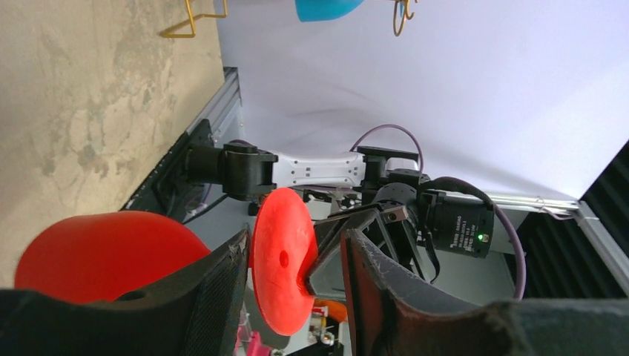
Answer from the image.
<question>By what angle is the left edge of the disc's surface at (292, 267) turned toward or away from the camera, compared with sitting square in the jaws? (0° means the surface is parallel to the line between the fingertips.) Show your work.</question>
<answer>Normal (right, down, forward): x=0.92, y=-0.17, z=-0.36
Line between the fingertips: x=1.00, y=0.01, z=-0.01
Result: Toward the camera by 67°</answer>
